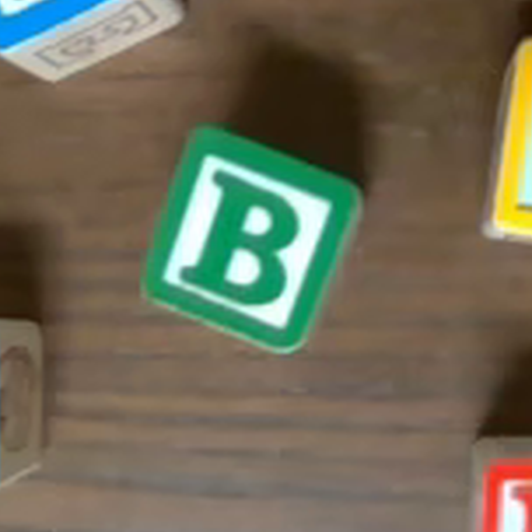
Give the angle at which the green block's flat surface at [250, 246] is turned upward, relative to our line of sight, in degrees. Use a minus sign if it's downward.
2
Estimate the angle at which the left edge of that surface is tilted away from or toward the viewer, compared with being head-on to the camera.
Away by 8 degrees.
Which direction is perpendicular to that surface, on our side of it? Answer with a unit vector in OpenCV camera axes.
(-0.12, -0.02, -0.99)
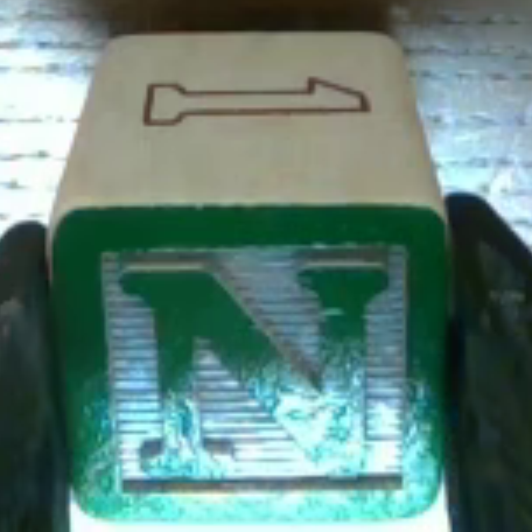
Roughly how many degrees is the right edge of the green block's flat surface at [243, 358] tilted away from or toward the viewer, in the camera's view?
0 degrees.
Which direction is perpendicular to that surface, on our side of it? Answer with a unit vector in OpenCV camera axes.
(0.02, 0.46, -0.89)
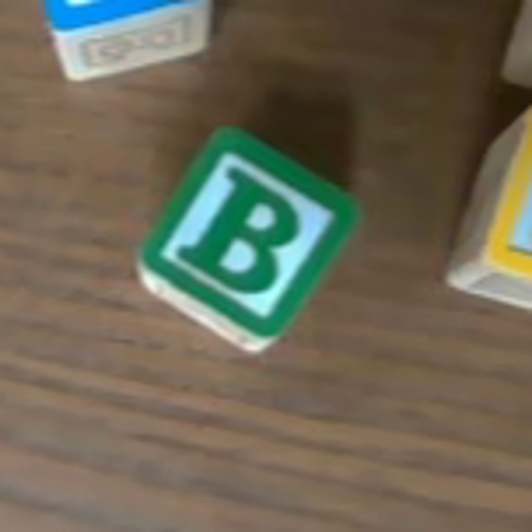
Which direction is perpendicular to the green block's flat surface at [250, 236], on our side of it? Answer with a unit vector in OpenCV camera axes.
(0.06, -0.14, -0.99)
